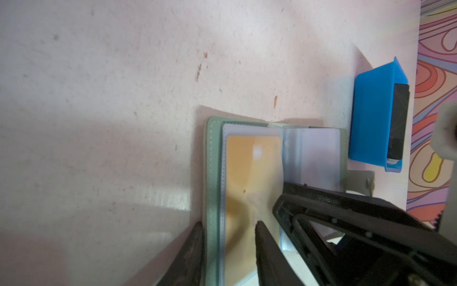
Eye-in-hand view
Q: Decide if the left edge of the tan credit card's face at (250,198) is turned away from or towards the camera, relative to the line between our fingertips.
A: Towards the camera.
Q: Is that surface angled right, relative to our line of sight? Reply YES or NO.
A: YES
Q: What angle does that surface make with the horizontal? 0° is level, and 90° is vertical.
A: 0 deg.
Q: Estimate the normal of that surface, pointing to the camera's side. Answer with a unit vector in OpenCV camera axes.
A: x=0.56, y=0.06, z=-0.83
